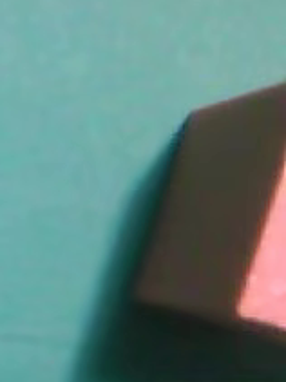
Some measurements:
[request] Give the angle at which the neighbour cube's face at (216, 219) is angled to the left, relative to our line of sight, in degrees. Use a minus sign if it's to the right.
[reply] 62
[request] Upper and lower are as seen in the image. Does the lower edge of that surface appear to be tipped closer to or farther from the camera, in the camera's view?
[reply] Closer to the camera
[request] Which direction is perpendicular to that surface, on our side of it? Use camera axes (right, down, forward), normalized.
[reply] (-0.88, -0.26, -0.39)
